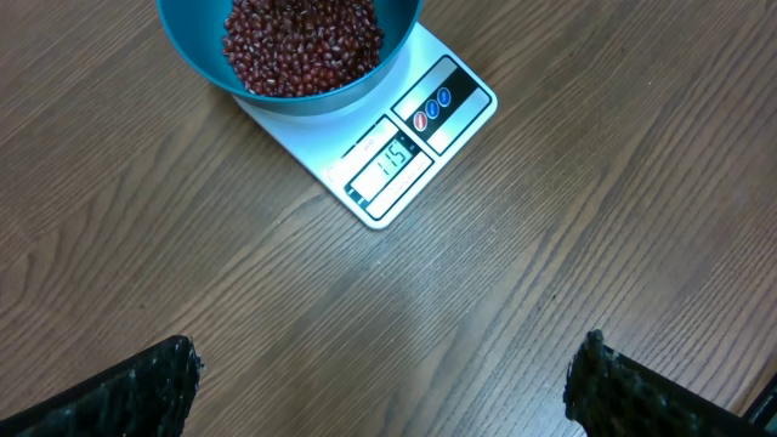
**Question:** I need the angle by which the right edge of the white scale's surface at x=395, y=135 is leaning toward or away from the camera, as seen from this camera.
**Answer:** 6° away

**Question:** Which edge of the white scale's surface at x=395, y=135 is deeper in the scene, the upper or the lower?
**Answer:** Upper

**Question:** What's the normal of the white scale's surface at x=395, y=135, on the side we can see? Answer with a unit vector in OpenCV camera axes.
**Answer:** (0.08, -0.08, -0.99)

